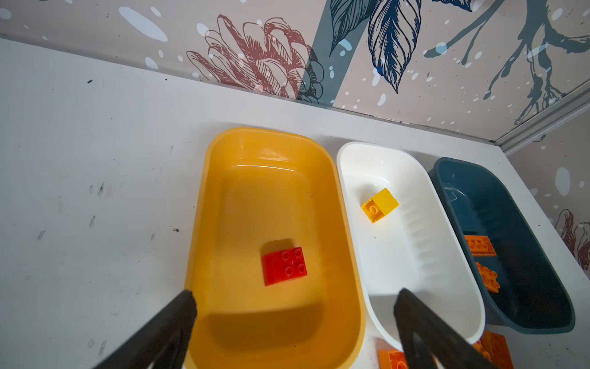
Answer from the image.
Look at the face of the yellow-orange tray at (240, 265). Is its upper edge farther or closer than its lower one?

farther

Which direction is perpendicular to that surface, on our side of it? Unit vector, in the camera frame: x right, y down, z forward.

[0.29, -0.48, -0.83]

